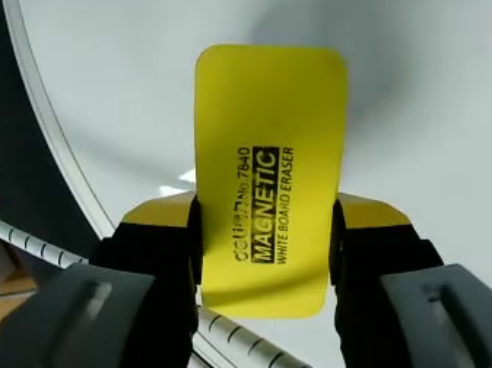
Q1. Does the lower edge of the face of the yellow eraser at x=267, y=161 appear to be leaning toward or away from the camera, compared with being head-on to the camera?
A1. away from the camera

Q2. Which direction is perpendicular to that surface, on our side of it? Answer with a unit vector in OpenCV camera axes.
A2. (-0.03, 0.33, -0.94)

